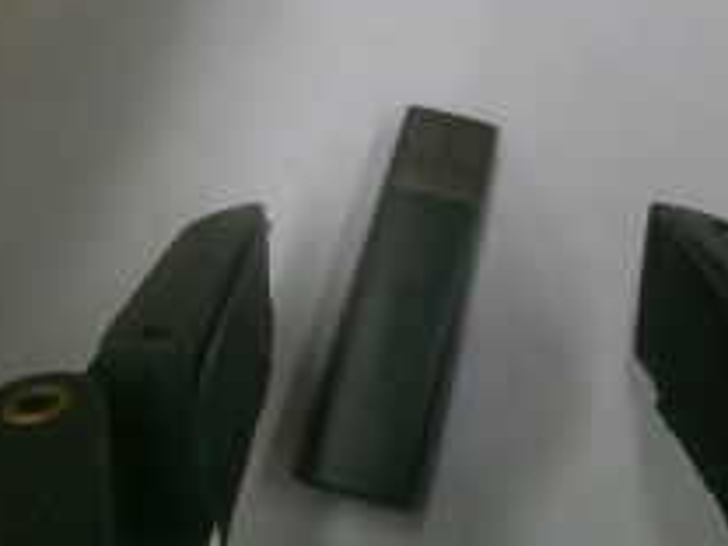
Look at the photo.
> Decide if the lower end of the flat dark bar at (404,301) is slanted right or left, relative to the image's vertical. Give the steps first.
Ends: lower (357,497); upper (449,113)
Result: left
